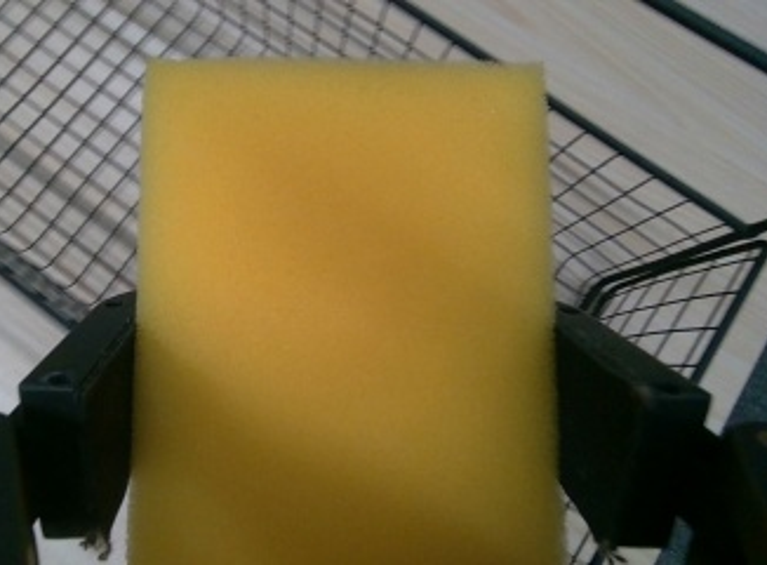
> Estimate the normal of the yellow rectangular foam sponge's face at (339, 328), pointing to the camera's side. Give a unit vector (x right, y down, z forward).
x=0.21, y=-0.07, z=-0.97
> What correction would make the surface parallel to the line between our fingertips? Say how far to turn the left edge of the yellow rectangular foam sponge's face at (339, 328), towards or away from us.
turn it away from us by 1 deg
